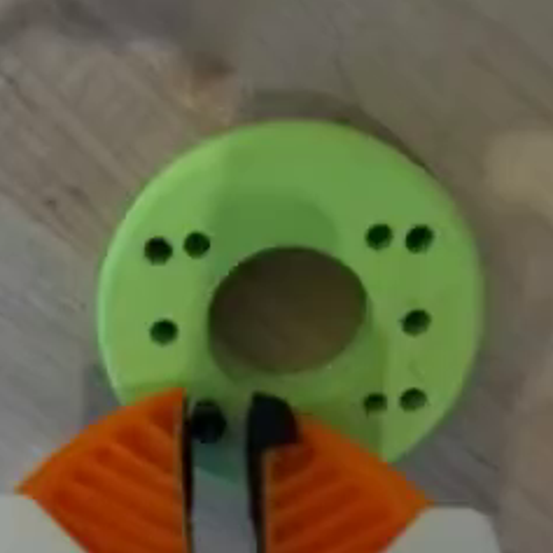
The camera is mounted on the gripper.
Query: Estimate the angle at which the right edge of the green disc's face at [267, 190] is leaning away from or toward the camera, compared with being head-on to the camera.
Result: Away from the camera by 2 deg.
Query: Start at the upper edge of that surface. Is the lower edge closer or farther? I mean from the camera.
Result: Farther.
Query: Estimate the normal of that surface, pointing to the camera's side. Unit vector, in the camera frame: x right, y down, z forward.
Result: (0.05, 0.24, -0.97)
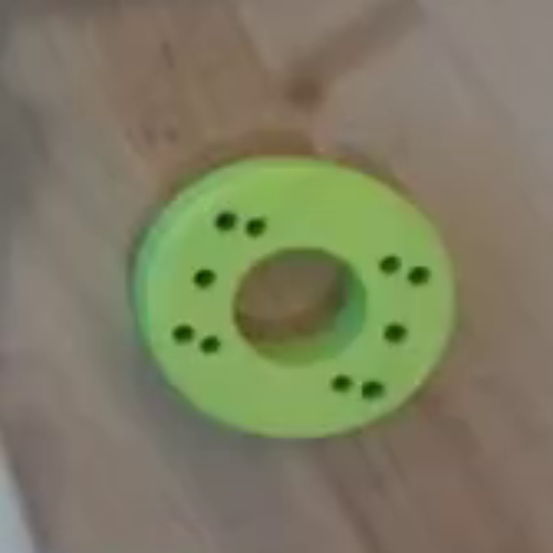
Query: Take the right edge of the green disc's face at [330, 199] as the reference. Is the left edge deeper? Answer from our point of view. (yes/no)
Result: No.
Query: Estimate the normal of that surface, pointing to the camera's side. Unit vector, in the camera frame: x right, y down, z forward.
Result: (0.31, 0.26, -0.91)
